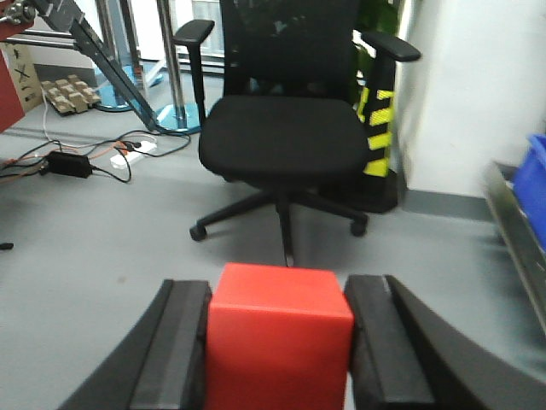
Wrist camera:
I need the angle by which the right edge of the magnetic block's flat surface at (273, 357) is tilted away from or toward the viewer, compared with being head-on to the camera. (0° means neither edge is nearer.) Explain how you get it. Normal (right, down, forward): x=-0.01, y=0.32, z=-0.95
Result: 0°
